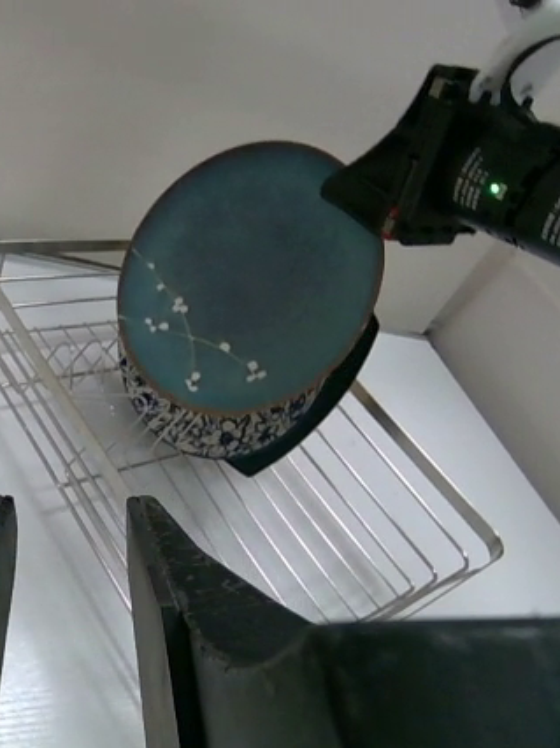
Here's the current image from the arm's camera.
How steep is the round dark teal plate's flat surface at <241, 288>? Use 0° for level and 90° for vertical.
67°

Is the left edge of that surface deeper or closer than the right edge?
Deeper

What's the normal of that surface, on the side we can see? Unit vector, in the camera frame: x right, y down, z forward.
x=-0.25, y=-0.05, z=-0.97

